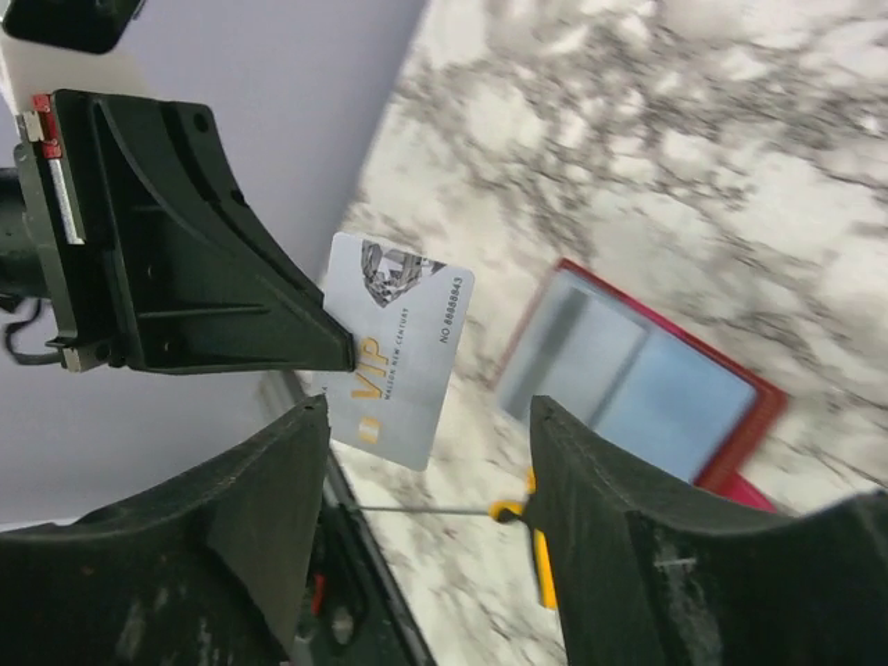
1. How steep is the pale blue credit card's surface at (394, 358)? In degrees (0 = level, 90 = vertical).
42°
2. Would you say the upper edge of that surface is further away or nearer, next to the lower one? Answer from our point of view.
nearer
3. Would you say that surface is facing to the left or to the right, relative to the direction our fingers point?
left
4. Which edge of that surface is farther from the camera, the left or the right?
left
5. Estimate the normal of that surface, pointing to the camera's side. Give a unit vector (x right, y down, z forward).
x=-0.32, y=0.27, z=-0.91
